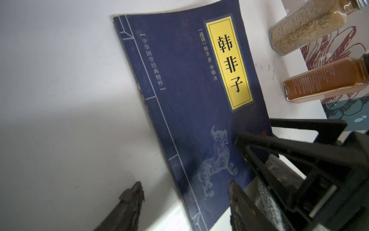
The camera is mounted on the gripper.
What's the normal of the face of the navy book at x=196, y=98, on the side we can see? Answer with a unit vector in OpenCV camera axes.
[0.40, -0.08, -0.91]

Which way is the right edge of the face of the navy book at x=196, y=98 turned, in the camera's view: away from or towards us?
Away.

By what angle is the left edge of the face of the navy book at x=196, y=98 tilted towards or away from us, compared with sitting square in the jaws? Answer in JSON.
{"direction": "towards", "degrees": 23}

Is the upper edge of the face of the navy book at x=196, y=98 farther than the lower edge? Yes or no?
Yes.

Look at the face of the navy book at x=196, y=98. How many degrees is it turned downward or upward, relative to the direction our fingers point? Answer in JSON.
{"direction": "up", "degrees": 32}

